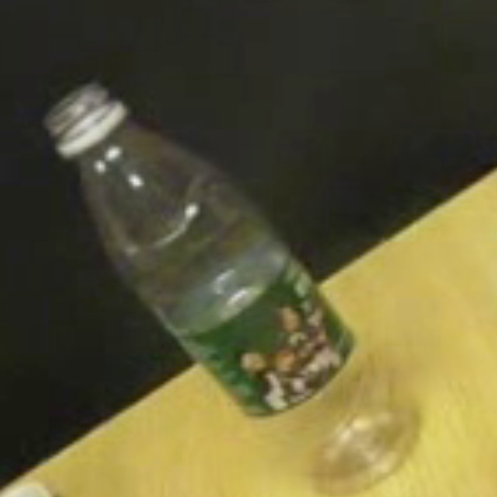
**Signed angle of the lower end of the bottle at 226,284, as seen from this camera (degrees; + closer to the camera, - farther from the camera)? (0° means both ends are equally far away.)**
-14

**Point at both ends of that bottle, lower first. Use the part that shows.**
395,466 and 56,103

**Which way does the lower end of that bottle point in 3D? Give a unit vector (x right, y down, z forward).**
x=0.61, y=0.76, z=0.22

